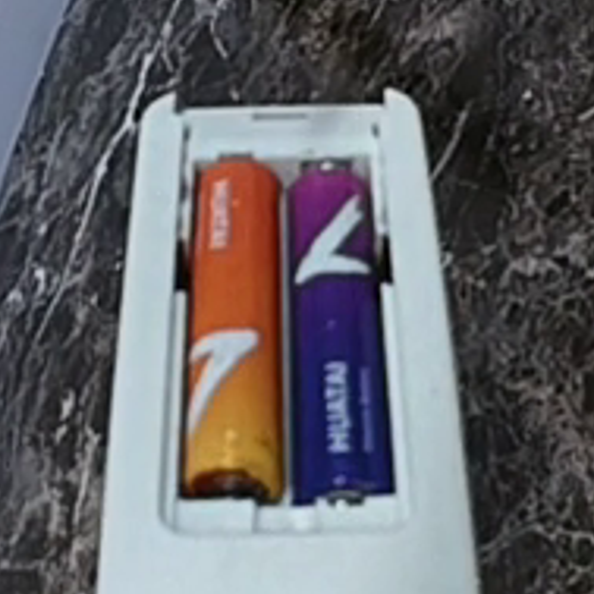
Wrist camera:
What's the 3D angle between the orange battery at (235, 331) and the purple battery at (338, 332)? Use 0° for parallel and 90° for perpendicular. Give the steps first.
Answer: Ends: upper (233, 161); lower (237, 501)
Axis, lower to upper (right, down, forward): [-0.04, -0.78, 0.63]
Other ends: upper (332, 165); lower (344, 499)
Other axis, lower to upper: [-0.01, -0.78, 0.63]
Result: 2°
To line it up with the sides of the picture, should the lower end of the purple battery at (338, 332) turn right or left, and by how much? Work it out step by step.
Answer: Ends: lower (344, 499); upper (332, 165)
Result: turn it 2° left
